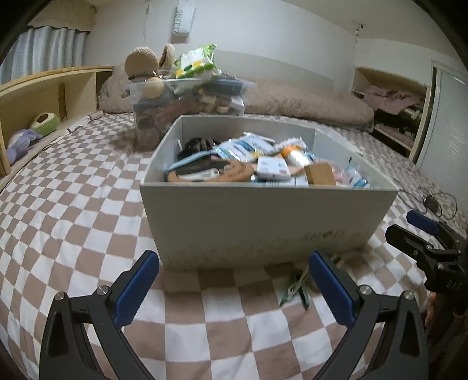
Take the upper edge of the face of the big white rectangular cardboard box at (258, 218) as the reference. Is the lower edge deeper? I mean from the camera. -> yes
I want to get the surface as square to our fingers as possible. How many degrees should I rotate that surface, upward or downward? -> turn it 22 degrees up
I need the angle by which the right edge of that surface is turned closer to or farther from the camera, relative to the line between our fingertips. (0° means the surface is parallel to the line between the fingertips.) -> 7 degrees farther
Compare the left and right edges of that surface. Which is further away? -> right
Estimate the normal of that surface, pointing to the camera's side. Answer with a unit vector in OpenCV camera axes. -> [0.13, 0.56, -0.82]
